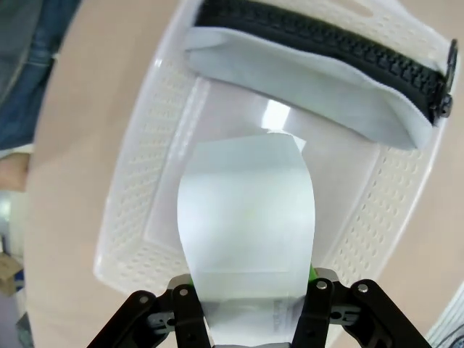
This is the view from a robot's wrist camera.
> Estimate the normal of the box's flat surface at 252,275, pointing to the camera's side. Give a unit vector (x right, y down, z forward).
[-0.07, 0.36, -0.93]
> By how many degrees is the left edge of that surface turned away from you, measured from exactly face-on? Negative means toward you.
0
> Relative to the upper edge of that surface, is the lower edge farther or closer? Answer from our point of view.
Farther
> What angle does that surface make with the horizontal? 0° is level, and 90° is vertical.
14°
